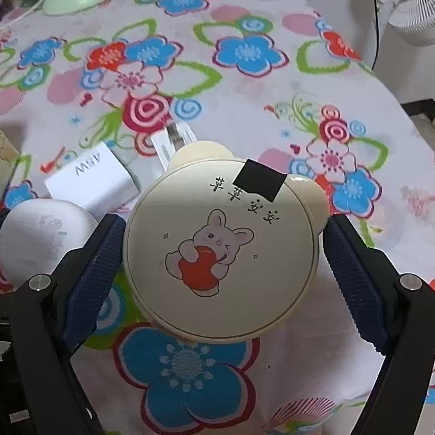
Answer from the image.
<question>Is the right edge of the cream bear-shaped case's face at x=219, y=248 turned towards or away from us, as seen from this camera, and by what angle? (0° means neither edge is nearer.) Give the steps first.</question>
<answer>Normal (right, down, forward): x=-0.08, y=-0.31, z=-0.95
Result: 4° towards</answer>
